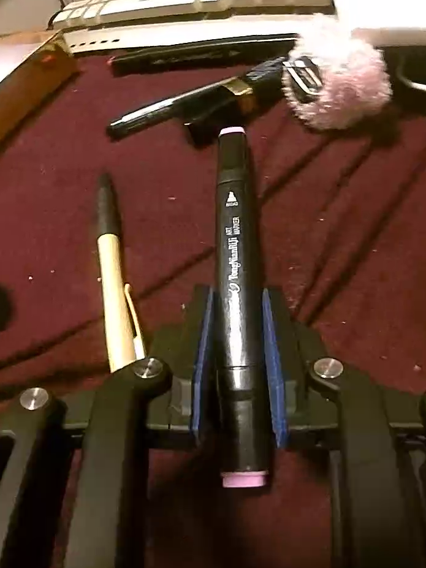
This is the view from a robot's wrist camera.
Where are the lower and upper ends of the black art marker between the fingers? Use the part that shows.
x=248, y=489 and x=233, y=126
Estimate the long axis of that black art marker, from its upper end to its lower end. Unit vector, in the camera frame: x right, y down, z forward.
(0.00, 0.89, -0.45)
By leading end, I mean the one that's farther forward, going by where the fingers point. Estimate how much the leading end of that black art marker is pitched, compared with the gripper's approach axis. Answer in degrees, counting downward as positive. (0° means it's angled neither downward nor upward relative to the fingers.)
-35
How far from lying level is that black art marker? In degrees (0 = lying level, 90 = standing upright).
1°.
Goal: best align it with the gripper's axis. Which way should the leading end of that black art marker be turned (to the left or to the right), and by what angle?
Turn it 2° right.
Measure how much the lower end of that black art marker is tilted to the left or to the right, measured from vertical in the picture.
2° right.
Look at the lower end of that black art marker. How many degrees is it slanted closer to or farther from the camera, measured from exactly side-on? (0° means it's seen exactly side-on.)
29° closer.
